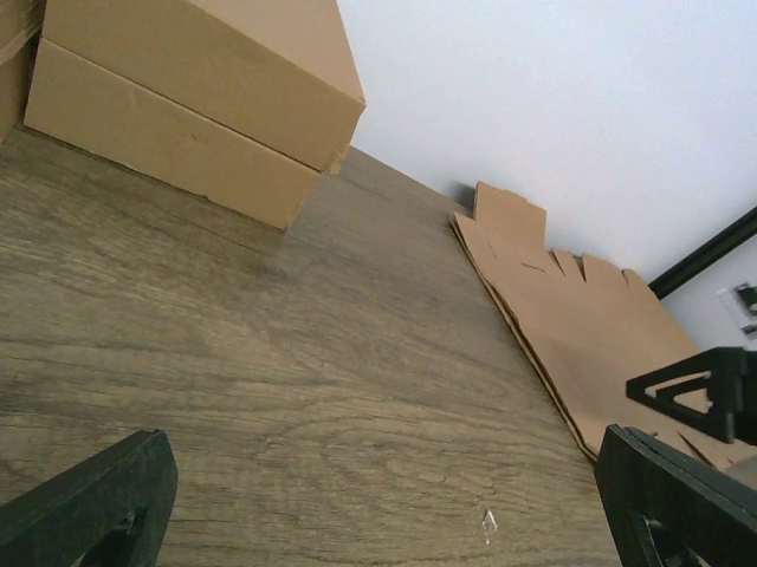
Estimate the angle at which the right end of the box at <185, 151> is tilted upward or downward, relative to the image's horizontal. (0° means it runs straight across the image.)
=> Downward by 23 degrees.
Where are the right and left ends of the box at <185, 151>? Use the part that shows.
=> <306, 204> and <27, 83>
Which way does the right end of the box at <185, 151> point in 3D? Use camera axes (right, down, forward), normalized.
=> (0.83, 0.31, 0.47)
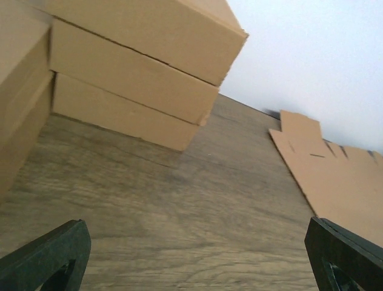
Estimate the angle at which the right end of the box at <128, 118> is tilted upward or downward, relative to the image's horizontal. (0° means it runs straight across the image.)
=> Downward by 20 degrees.
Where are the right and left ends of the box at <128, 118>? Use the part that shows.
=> <193, 141> and <51, 90>
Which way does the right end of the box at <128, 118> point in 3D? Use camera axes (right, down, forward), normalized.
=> (0.88, 0.31, 0.37)
